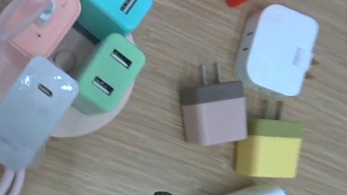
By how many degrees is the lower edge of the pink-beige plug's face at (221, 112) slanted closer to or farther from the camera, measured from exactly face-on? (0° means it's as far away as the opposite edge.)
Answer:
closer by 1 degree
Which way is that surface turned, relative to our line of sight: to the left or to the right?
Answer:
right
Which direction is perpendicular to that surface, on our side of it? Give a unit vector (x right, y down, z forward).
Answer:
[0.45, -0.06, -0.89]
